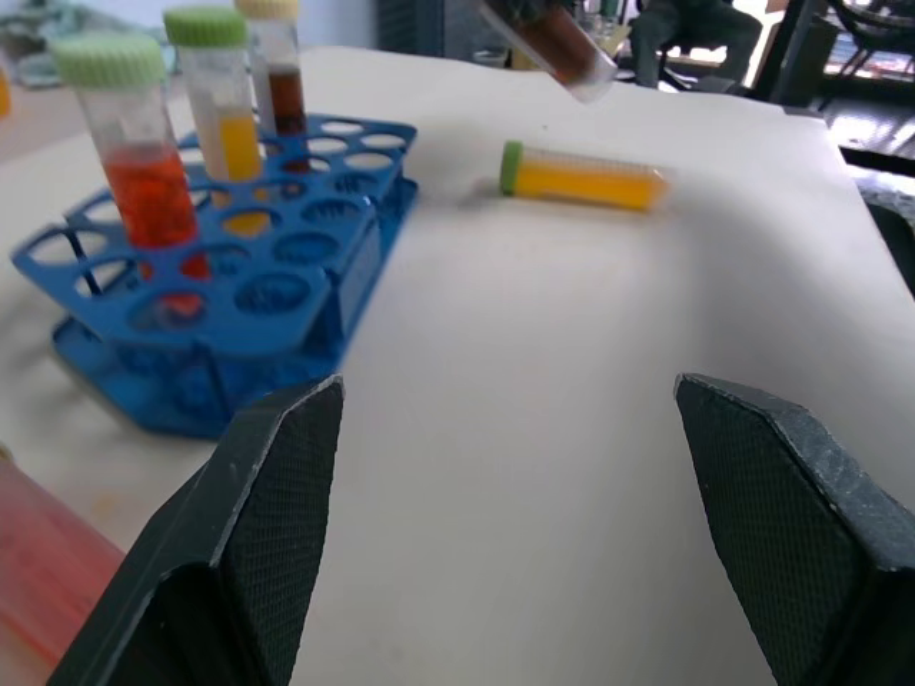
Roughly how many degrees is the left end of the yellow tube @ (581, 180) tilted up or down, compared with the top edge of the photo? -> up by 8 degrees
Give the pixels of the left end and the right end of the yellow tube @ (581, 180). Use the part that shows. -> (501, 170) and (665, 192)
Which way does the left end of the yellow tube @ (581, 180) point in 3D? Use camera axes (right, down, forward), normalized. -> x=-0.98, y=-0.16, z=0.08
